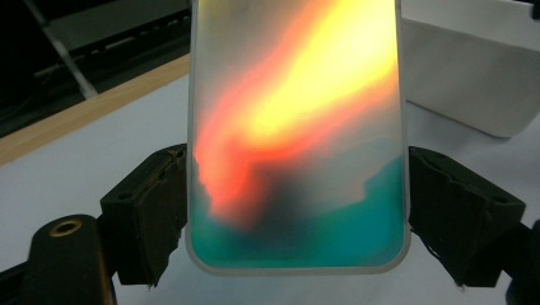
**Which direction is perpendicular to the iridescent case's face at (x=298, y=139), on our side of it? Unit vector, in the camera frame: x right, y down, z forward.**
(-0.04, -0.04, -1.00)

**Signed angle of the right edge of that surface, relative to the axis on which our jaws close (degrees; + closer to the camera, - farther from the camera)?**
2

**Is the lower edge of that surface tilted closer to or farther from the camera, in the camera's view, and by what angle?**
closer by 5 deg

